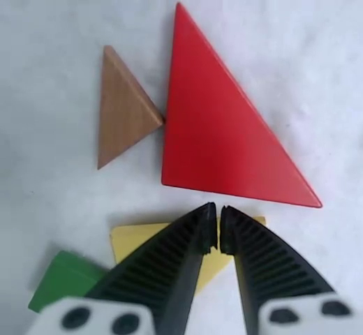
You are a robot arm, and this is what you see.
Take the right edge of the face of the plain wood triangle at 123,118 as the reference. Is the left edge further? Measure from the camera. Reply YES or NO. YES
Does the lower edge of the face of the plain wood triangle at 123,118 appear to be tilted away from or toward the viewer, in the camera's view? Away.
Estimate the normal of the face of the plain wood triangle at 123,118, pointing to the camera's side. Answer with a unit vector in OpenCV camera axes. x=-0.24, y=0.33, z=-0.91
